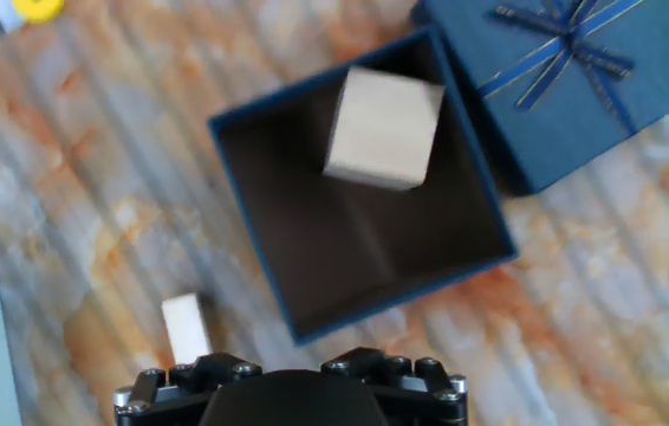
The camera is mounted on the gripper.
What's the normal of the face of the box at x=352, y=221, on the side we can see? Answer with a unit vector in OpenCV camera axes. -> [0.06, 0.03, -1.00]
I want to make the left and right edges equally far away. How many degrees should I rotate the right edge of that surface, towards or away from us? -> Turn it 5° towards us.
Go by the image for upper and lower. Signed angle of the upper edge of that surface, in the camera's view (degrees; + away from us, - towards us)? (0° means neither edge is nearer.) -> -3
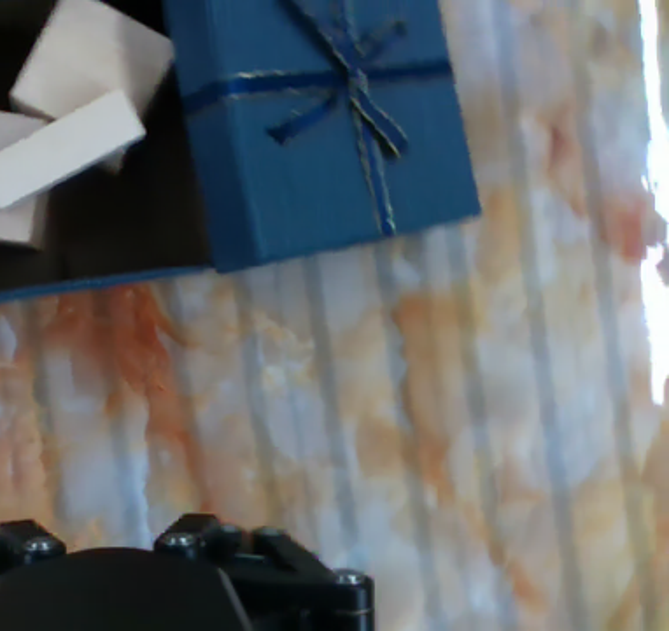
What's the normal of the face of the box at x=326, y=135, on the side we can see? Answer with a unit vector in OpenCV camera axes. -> [0.66, -0.07, -0.75]
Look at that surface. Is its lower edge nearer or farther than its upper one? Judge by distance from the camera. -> Nearer.
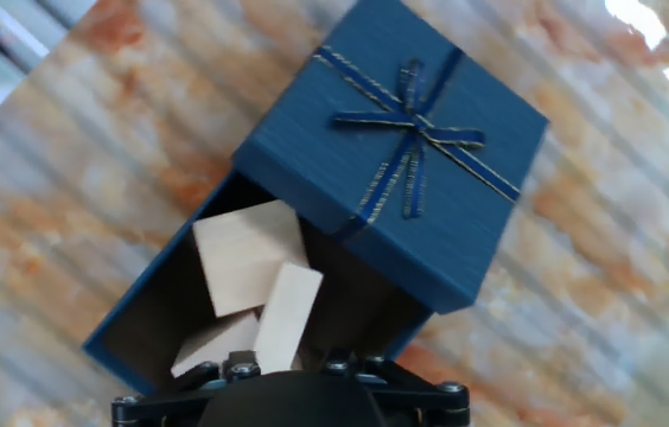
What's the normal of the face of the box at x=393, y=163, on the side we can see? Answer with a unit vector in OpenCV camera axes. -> [0.39, -0.31, -0.87]
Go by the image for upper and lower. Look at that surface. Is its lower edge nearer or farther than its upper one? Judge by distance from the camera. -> Nearer.
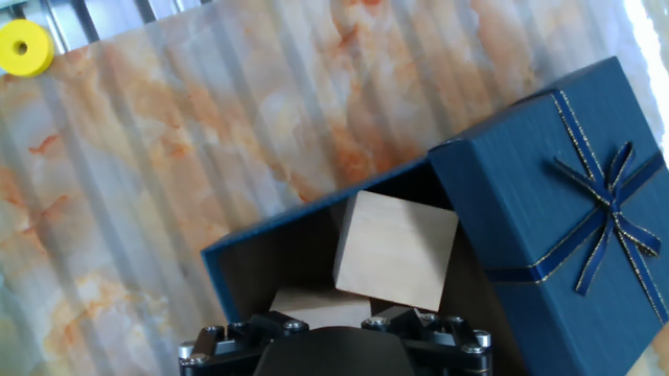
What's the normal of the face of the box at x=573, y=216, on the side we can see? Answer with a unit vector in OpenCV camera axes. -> [0.43, -0.19, -0.88]
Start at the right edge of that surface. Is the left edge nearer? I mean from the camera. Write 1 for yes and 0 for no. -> 1
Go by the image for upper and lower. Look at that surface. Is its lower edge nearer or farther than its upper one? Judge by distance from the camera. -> Nearer.
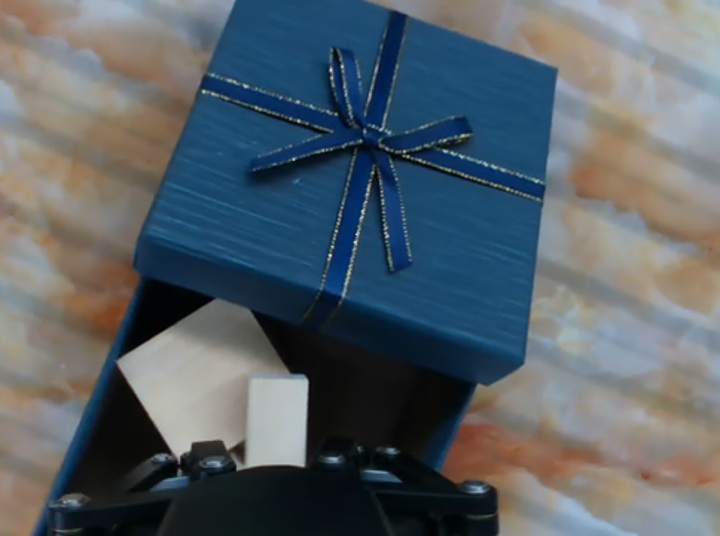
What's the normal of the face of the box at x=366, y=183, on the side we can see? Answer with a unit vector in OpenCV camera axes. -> [0.28, -0.37, -0.89]
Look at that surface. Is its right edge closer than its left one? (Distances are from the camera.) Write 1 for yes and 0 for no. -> 0
